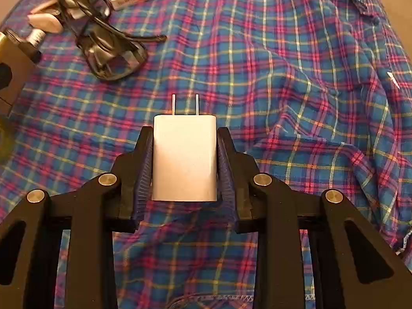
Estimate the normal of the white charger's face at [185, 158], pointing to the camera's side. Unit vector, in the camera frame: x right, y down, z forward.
[0.02, -0.09, -1.00]
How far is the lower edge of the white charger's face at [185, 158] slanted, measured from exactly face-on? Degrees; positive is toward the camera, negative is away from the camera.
4
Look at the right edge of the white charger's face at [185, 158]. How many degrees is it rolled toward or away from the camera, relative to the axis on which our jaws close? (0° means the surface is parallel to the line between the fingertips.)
toward by 4 degrees
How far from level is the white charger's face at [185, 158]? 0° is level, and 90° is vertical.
12 degrees
